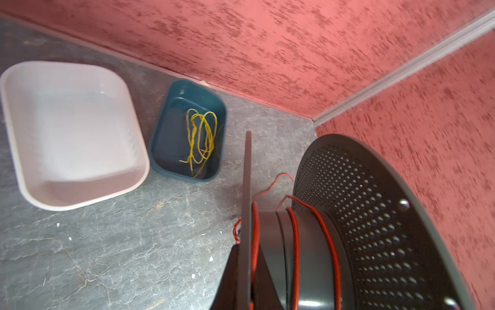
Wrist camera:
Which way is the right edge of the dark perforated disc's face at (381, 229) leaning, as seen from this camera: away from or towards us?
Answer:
towards us
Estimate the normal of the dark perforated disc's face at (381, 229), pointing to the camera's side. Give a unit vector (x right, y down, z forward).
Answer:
x=-0.99, y=-0.03, z=-0.11
